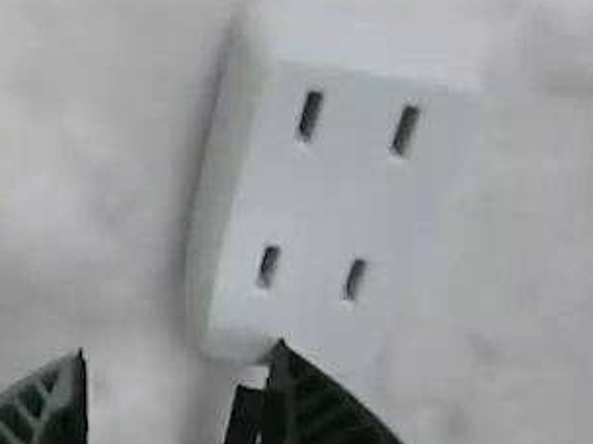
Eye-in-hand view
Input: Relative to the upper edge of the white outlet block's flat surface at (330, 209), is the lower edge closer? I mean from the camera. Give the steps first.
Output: Normal (right, down, forward): x=0.22, y=0.46, z=-0.86
Result: nope
